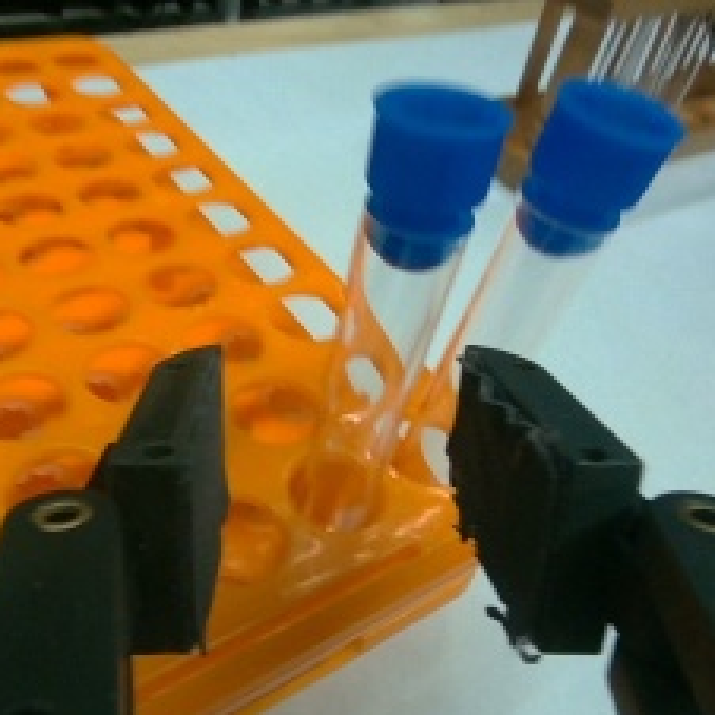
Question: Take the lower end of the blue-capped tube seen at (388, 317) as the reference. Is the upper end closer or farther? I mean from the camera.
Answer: Closer.

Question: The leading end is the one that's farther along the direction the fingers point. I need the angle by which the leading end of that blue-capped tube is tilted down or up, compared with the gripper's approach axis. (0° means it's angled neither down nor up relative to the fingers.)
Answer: Down by 59°.

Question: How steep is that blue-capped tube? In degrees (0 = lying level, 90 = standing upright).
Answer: 87°.

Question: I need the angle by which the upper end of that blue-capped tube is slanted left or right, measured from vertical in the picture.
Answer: Right by 16°.

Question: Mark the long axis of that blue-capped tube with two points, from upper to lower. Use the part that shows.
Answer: (452, 88) and (329, 529)

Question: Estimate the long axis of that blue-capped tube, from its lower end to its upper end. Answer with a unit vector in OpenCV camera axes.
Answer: (0.17, -0.68, -0.71)

